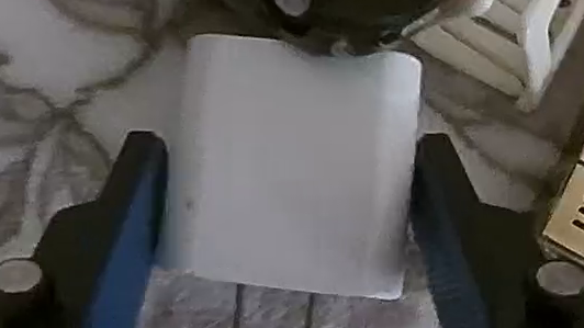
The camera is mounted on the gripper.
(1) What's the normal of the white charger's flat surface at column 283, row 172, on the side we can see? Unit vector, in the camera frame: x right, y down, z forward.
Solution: [-0.05, -0.06, -1.00]
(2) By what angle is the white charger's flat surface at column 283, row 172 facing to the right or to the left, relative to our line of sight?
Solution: 3° left
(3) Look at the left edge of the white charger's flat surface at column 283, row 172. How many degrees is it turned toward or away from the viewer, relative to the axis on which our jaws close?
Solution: 4° away
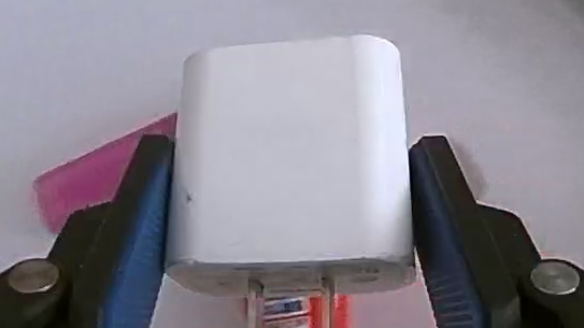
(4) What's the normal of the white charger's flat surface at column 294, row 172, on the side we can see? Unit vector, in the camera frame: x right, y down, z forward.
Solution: [-0.04, -0.19, -0.98]
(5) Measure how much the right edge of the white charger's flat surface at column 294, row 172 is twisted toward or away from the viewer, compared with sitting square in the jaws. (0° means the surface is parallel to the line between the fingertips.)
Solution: 3° toward
